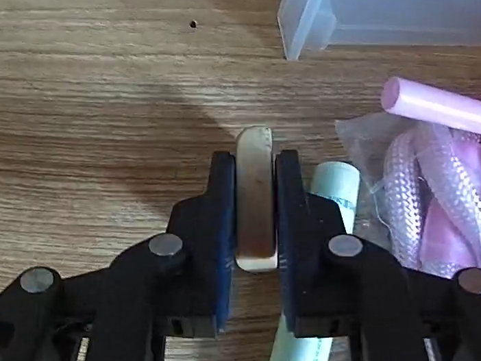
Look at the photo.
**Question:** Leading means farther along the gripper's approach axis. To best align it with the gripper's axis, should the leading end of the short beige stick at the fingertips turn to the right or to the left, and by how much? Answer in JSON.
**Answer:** {"turn": "right", "degrees": 1}

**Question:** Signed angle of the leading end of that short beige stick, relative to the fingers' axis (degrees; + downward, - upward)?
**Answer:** -25

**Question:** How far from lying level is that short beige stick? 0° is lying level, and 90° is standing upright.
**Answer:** 13°

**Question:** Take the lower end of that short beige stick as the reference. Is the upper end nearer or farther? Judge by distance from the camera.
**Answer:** Farther

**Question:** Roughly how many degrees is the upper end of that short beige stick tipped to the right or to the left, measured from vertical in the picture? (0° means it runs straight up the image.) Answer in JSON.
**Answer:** {"direction": "left", "degrees": 1}

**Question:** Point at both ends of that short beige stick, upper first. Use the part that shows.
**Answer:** (253, 126) and (257, 272)

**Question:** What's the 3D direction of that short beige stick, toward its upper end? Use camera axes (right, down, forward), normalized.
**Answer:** (0.00, -0.84, 0.55)

